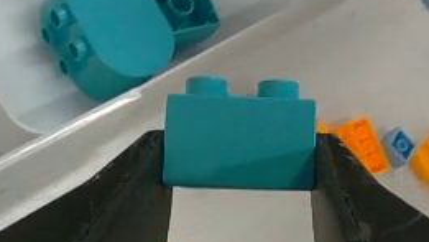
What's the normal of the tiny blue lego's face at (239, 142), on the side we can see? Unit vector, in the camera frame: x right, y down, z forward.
(-0.02, -0.05, -1.00)
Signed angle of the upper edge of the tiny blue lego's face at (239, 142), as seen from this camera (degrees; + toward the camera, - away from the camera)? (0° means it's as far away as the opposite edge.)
-1
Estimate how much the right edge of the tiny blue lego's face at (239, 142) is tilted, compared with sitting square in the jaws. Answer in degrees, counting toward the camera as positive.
-5
